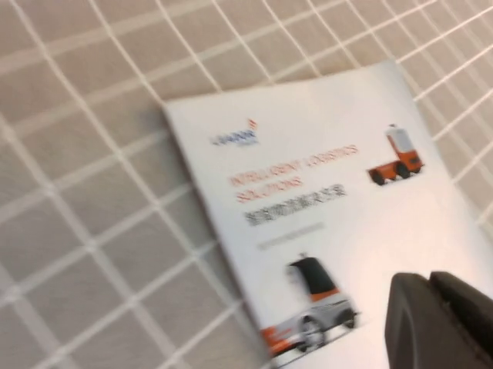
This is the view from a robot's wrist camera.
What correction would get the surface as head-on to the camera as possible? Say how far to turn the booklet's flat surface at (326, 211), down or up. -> Turn it down by 27°
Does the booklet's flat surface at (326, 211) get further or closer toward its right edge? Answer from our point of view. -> Further
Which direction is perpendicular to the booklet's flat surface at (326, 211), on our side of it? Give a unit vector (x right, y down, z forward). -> x=0.36, y=-0.44, z=-0.82
